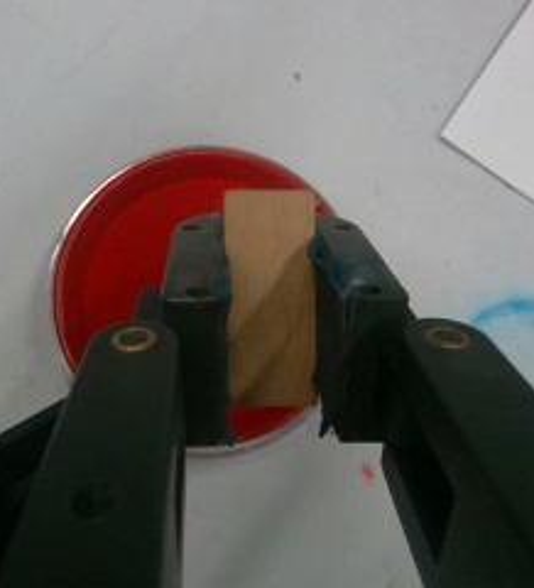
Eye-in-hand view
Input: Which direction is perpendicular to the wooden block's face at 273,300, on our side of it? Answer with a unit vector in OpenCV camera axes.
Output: x=0.14, y=0.08, z=-0.99
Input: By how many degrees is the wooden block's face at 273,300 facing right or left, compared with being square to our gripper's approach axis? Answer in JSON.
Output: {"direction": "right", "degrees": 5}
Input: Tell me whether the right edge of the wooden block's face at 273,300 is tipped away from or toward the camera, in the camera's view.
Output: Away.
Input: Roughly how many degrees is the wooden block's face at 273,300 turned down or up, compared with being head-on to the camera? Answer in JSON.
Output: {"direction": "down", "degrees": 6}
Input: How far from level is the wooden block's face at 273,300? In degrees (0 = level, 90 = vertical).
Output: 16°.
